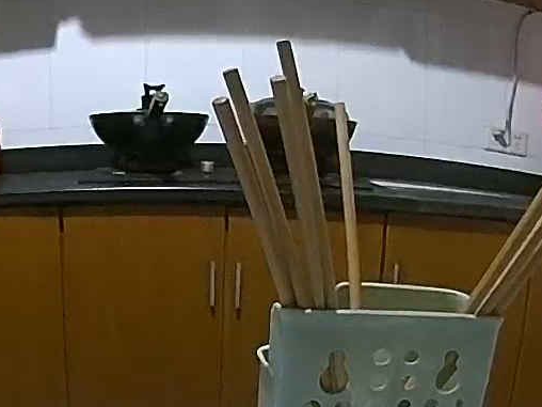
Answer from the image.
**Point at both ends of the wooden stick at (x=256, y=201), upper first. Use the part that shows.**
(x=219, y=97) and (x=291, y=307)

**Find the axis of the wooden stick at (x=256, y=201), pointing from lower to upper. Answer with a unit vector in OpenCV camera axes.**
(-0.27, -0.86, -0.43)

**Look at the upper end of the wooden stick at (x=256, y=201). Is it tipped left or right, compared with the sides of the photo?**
Left.

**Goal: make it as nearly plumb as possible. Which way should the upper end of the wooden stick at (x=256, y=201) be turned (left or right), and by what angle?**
Turn it 20 degrees right.

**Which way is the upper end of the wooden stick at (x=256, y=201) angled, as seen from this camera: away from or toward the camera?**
Toward.

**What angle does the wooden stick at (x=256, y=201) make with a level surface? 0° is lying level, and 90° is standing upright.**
61 degrees.

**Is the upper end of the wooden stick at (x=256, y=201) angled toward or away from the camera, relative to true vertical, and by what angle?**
22 degrees toward.

